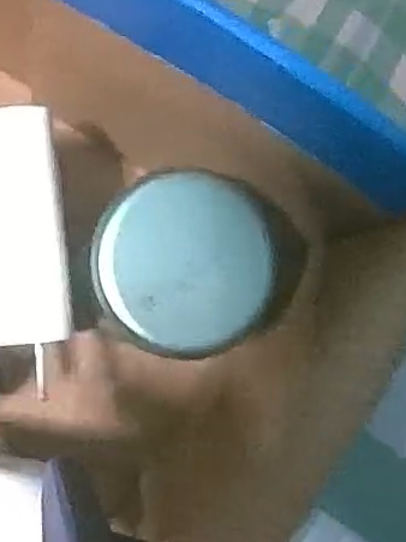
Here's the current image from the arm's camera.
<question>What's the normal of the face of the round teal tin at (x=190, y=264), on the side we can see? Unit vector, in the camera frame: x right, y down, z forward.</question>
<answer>[0.19, -0.06, -0.98]</answer>
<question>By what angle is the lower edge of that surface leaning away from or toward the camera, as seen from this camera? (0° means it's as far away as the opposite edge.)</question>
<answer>4 degrees toward the camera</answer>
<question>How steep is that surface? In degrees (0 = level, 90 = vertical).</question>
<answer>2 degrees</answer>
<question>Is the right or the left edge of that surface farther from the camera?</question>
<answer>the right edge</answer>
